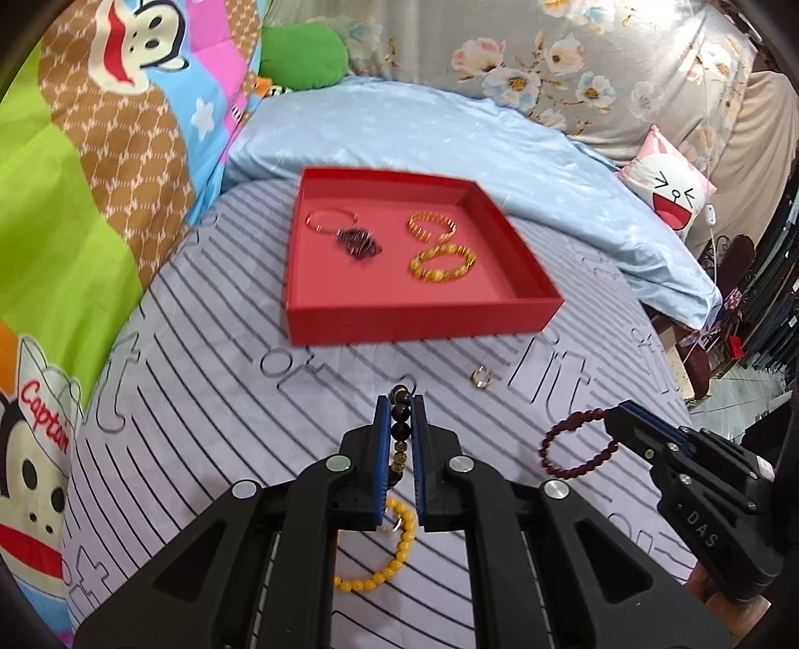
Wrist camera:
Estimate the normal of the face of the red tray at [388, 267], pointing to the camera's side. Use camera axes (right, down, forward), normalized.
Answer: x=0.18, y=-0.61, z=-0.77
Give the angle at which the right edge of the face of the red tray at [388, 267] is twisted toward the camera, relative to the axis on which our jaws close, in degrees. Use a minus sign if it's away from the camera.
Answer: -10
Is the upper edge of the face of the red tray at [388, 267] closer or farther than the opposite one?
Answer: farther
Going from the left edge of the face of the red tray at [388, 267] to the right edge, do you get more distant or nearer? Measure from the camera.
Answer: more distant
